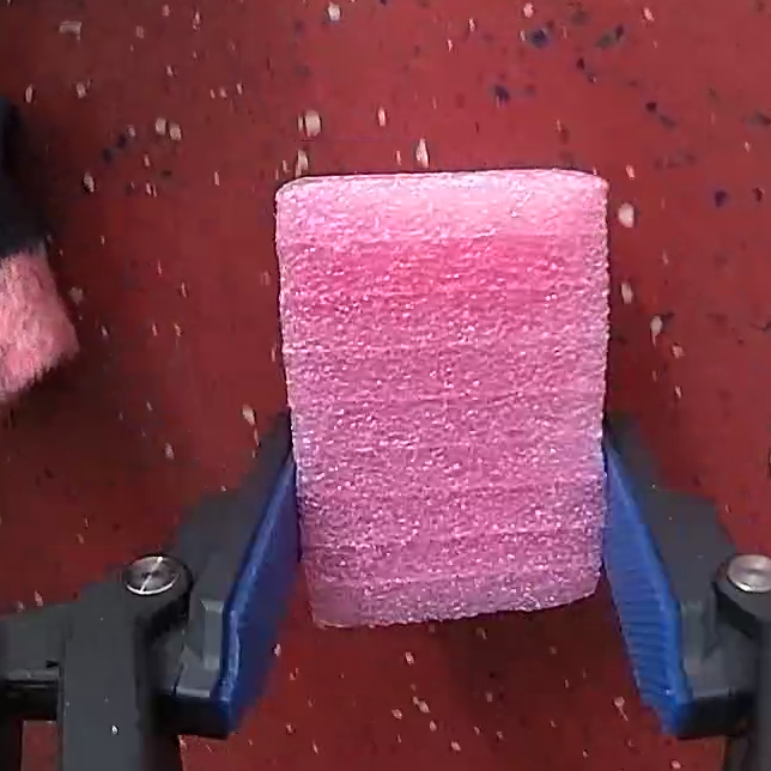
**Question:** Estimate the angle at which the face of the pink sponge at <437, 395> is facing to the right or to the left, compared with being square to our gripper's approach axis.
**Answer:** to the right by 3 degrees

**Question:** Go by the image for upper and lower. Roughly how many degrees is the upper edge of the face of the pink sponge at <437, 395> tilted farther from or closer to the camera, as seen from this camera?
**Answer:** closer to the camera by 15 degrees

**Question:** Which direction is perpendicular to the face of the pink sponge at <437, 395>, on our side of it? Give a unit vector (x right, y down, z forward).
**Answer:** [-0.03, 0.24, -0.97]

